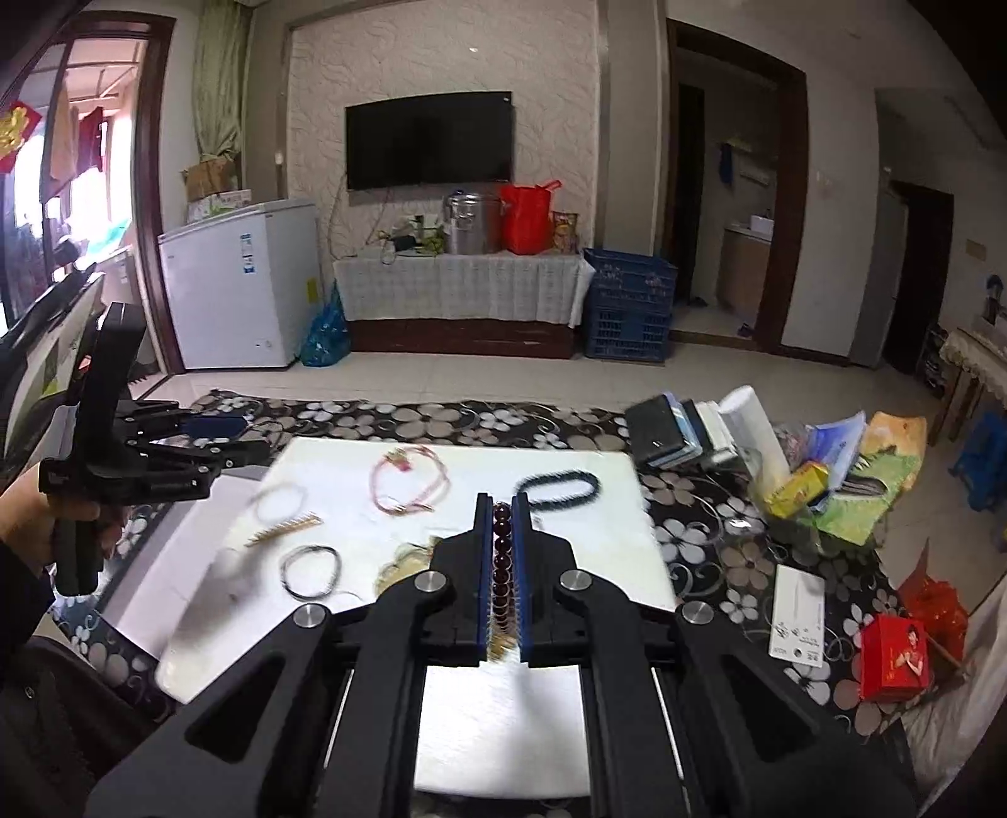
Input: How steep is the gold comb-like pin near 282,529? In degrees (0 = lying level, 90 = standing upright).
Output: 0°.
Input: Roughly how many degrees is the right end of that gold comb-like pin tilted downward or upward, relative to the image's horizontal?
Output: Up by 19°.
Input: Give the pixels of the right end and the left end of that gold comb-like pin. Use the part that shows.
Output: 321,516 and 244,542
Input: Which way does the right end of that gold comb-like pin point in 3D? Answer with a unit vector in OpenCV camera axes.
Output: x=0.83, y=-0.28, z=0.49
